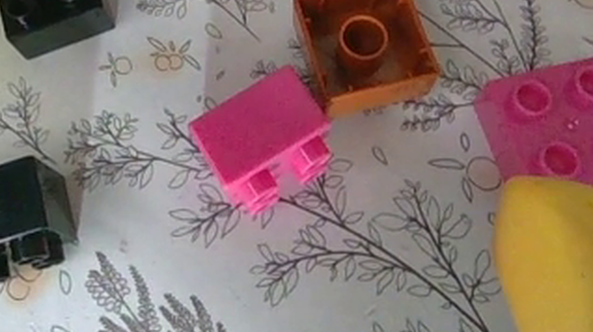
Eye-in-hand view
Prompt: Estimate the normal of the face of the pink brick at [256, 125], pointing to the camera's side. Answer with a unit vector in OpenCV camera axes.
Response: (0.01, -0.21, -0.98)

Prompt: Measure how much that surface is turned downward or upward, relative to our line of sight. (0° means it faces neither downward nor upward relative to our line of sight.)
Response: upward by 15 deg

